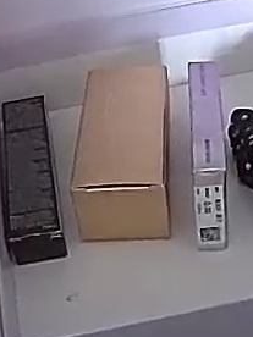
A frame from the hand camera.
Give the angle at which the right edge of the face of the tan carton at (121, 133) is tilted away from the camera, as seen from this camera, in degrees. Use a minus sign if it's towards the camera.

-7

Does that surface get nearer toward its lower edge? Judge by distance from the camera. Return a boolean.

True

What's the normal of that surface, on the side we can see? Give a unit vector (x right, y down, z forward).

(-0.07, -0.75, -0.66)

